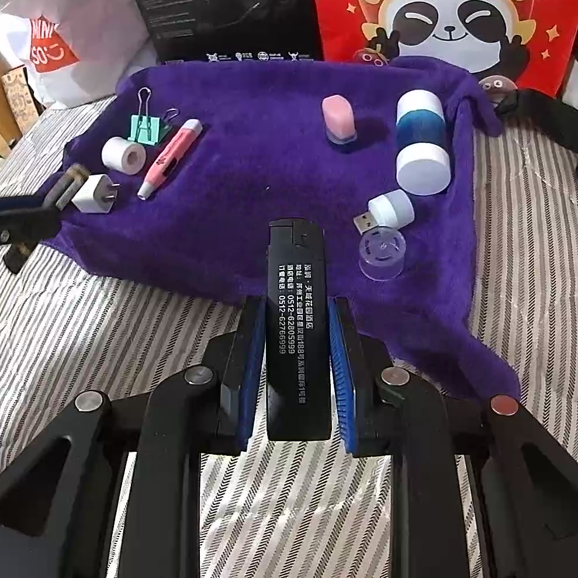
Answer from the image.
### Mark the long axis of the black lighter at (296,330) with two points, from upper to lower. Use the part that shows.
(294,218) and (299,440)

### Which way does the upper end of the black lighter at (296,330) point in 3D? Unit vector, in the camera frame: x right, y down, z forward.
(-0.01, -0.96, 0.26)

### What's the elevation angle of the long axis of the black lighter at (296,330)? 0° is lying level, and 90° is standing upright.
10 degrees

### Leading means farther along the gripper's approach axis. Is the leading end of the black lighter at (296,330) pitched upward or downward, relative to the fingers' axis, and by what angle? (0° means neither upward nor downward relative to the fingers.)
48 degrees up

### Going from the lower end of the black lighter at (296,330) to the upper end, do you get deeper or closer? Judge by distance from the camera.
deeper

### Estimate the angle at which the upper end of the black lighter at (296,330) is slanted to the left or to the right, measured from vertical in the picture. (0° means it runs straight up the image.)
1 degree left

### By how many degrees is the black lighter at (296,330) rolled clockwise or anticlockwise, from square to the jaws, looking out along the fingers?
2 degrees anticlockwise

